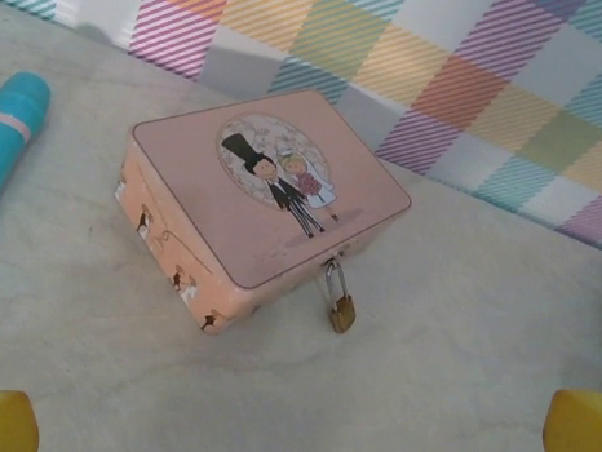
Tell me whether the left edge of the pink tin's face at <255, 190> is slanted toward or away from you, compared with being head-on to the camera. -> Toward
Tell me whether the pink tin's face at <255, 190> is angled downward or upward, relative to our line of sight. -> Up
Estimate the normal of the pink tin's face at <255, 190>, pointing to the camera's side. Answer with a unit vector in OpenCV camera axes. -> (0.44, -0.55, -0.71)
